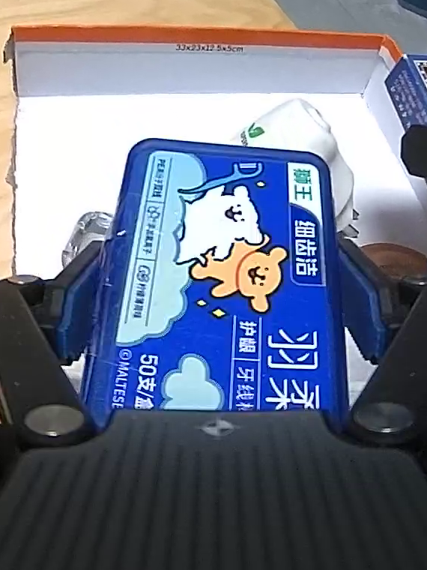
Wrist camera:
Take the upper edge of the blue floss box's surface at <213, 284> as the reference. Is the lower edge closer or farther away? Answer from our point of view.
closer
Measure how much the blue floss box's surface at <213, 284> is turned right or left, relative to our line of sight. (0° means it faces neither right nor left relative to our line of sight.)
right by 3°
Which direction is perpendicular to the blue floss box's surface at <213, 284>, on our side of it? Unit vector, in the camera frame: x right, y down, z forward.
x=0.05, y=-0.46, z=-0.88
